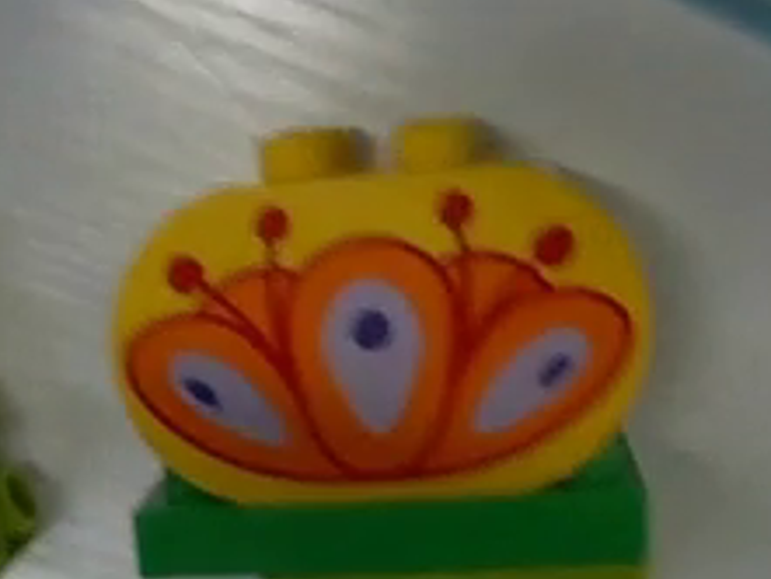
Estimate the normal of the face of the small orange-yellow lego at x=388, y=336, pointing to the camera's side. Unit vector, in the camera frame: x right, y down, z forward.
x=-0.07, y=0.14, z=-0.99
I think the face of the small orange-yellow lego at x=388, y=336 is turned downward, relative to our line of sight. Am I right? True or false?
True
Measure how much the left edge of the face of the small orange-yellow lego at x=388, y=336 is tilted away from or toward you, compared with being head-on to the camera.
4 degrees away from me
